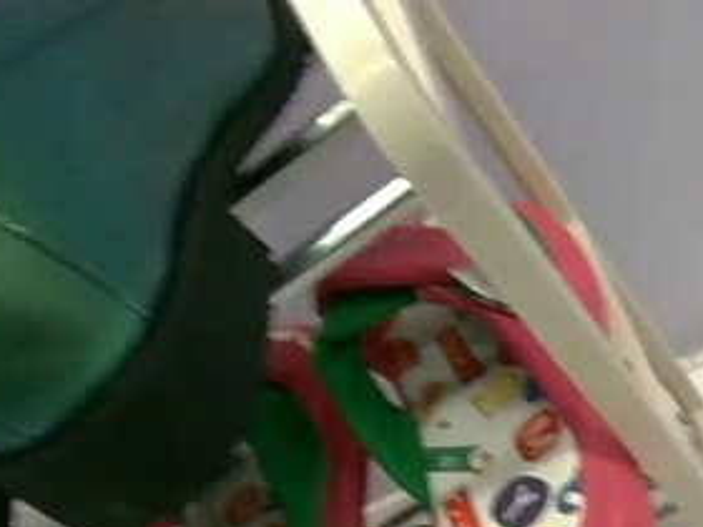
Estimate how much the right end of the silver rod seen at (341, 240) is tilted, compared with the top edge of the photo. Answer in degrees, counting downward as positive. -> -36
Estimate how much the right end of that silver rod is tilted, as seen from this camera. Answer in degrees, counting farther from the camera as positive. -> -17
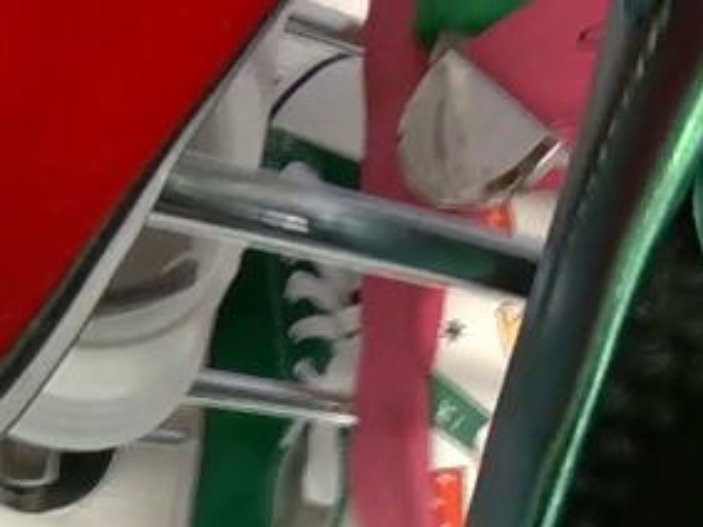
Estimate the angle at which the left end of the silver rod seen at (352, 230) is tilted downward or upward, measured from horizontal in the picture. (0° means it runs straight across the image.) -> 13° upward
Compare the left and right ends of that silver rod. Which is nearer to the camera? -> the left end
